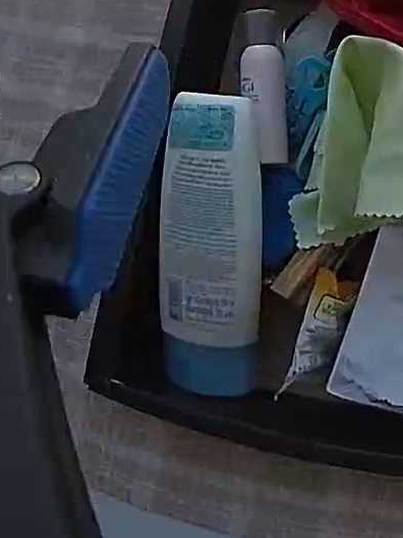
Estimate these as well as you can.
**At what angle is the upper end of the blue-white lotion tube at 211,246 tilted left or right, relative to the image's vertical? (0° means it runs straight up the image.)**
2 degrees right

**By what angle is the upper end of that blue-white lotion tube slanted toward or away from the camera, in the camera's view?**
15 degrees toward the camera

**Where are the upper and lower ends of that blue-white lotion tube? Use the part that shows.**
218,94 and 208,396

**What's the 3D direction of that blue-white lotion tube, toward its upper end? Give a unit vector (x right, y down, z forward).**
[0.04, -0.96, -0.27]

